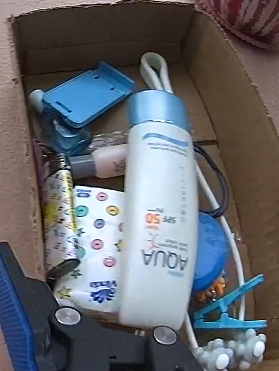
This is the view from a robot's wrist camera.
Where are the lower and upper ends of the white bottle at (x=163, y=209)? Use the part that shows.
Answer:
(x=153, y=328) and (x=152, y=89)
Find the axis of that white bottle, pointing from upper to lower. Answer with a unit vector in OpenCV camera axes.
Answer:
[0.01, 0.88, -0.47]
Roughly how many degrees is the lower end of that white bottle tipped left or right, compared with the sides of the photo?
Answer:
0°
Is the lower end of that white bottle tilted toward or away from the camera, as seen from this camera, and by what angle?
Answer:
27° toward
